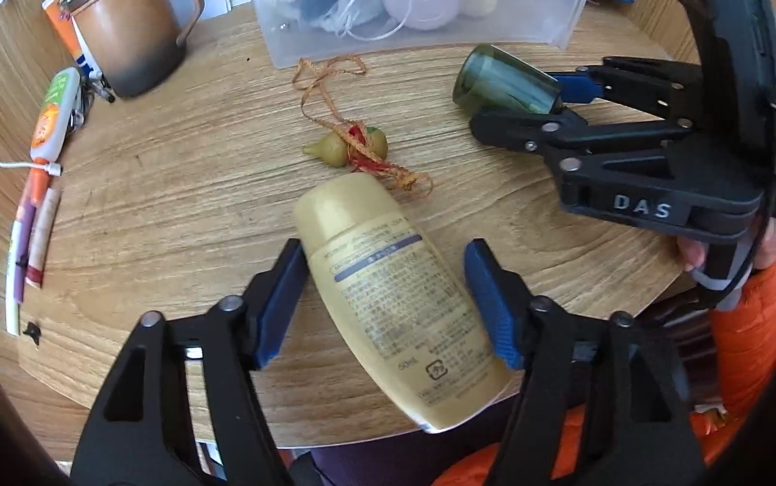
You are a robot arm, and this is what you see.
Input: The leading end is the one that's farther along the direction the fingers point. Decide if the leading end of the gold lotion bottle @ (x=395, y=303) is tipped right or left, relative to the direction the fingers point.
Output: Left.
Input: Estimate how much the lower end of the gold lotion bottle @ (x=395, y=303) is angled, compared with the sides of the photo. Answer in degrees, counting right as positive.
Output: 32
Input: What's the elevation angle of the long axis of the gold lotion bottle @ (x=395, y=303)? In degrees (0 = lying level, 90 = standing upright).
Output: 0 degrees.
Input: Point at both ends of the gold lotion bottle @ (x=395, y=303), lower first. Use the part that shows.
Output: (x=472, y=417) and (x=325, y=181)
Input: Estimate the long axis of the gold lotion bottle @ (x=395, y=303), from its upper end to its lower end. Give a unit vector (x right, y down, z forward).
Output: [0.50, 0.81, -0.29]
